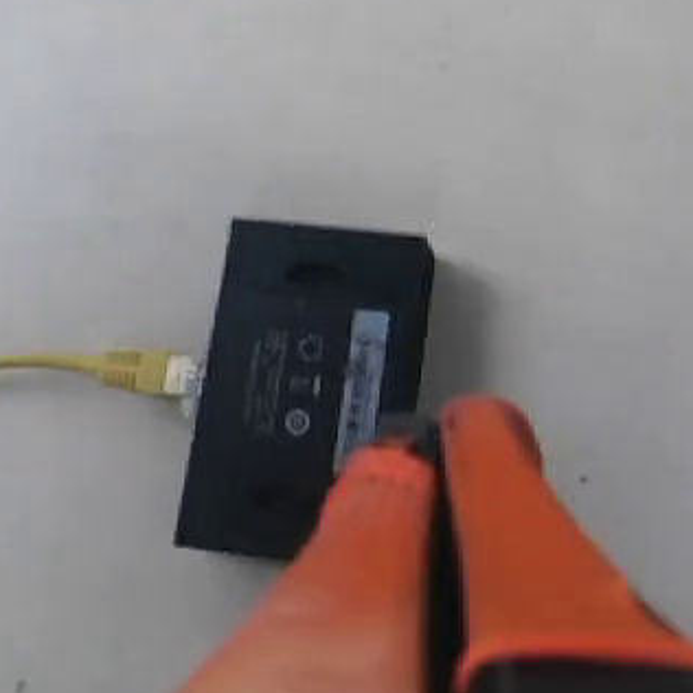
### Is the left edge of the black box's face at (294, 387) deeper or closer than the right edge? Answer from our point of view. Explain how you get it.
Normal (right, down, forward): [-0.24, -0.06, -0.97]
Result: deeper

